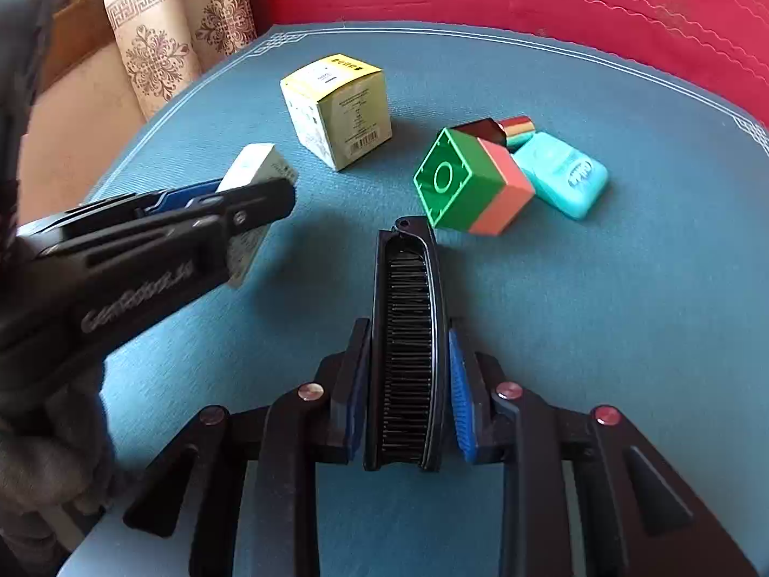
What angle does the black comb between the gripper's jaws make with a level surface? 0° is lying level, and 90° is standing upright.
2°
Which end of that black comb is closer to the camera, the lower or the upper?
the lower end
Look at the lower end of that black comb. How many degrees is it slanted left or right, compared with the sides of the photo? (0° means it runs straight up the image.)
left by 1°
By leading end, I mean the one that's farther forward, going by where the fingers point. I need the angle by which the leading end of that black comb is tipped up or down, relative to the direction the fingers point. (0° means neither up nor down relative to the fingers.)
up by 41°
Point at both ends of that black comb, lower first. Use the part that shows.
(x=403, y=472) and (x=408, y=215)
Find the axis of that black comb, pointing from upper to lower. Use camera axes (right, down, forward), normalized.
x=-0.05, y=0.89, z=-0.44
